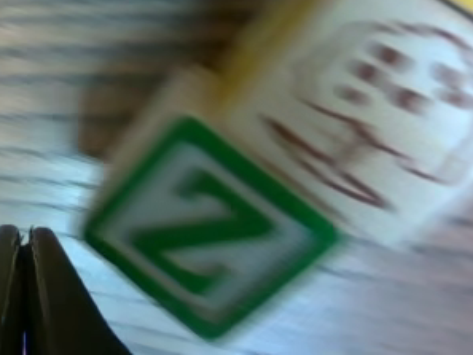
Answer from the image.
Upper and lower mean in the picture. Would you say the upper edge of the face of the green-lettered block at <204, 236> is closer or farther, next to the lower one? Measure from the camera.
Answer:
closer
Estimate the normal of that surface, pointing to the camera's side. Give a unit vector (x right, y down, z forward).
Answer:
(-0.01, 0.40, -0.92)
